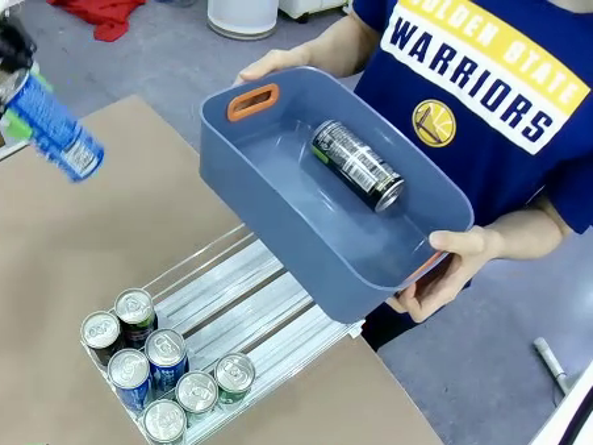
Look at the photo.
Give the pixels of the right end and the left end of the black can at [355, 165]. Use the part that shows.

[393, 201] and [315, 130]

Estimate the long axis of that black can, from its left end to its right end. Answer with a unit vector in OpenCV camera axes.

(0.65, 0.67, -0.35)

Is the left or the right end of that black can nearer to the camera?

The right end

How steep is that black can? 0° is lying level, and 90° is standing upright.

3 degrees

